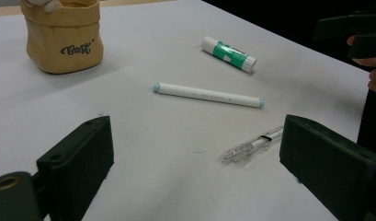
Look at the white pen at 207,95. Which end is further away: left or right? Right
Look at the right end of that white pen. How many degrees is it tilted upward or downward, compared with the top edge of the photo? 8 degrees down
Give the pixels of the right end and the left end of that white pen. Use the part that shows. 264,103 and 153,87
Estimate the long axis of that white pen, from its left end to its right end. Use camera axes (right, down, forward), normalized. [0.97, 0.13, 0.18]
